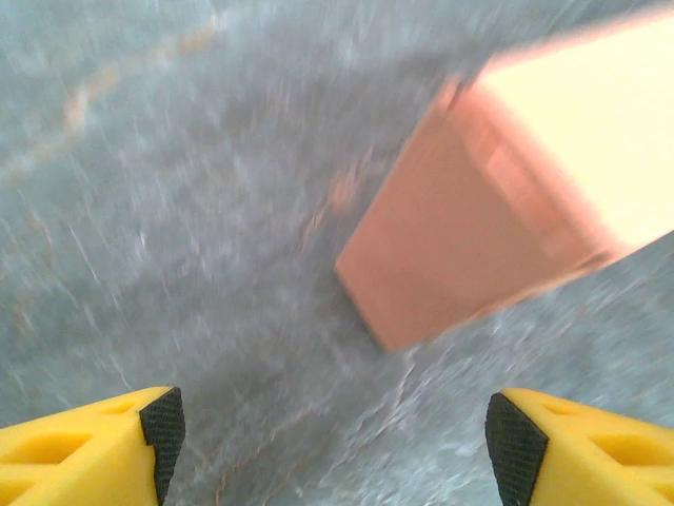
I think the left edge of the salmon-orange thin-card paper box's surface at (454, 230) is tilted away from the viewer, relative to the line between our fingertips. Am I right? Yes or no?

yes

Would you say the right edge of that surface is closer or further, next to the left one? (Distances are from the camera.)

closer

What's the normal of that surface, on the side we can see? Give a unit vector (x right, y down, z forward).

(-0.85, 0.40, -0.34)

